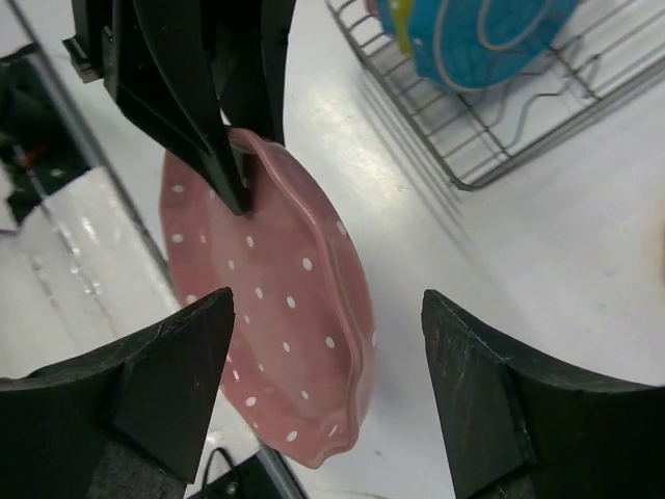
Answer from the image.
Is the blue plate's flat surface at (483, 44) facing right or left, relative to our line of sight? Right
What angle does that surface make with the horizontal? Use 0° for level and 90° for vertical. 69°
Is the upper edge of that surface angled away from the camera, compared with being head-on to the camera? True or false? False
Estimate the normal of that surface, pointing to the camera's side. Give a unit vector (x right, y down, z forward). [0.41, 0.75, -0.51]
